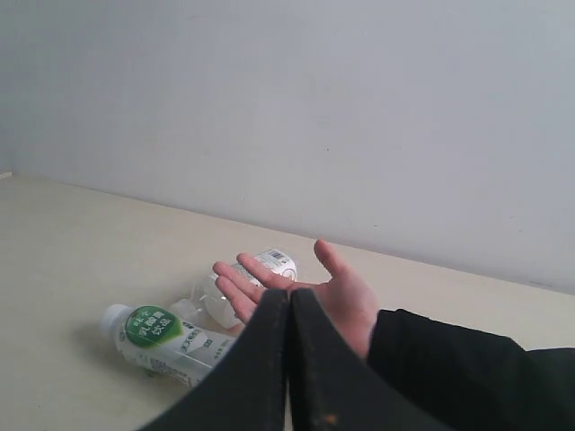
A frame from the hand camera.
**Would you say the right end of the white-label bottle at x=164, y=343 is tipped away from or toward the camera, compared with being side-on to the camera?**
toward the camera

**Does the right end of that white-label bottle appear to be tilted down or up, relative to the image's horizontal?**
down

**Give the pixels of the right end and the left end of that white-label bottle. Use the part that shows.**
x=225, y=366 and x=101, y=319

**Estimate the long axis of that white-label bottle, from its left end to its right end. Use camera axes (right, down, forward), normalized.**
[0.90, 0.19, -0.39]

